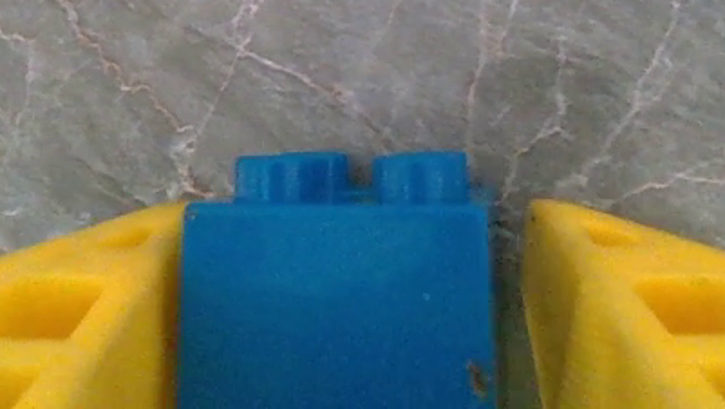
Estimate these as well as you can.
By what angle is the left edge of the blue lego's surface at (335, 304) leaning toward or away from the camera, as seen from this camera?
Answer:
6 deg away from the camera
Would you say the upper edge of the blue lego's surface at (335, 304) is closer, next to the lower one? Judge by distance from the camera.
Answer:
yep
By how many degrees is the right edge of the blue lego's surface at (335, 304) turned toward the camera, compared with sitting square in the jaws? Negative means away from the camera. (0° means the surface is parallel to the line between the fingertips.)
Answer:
3
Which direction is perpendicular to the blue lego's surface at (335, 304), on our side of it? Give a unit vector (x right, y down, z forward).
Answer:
[-0.06, 0.17, -0.98]
